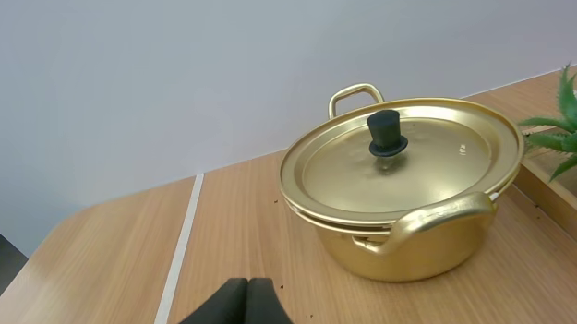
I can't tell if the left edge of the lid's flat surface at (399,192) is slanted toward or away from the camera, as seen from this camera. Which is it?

Away.

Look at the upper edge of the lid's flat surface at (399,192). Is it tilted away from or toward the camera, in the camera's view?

Away.

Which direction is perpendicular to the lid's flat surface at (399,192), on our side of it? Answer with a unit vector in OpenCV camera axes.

(-0.29, -0.85, -0.44)

